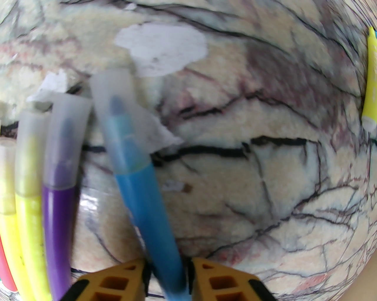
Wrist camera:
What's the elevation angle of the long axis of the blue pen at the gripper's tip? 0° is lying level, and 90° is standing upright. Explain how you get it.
Ends: lower (183, 299); upper (104, 71)
Axis, upper to lower (right, down, forward): (0.25, 0.95, 0.18)
Up: (0.18, 0.21, -0.96)
Result: 4 deg.
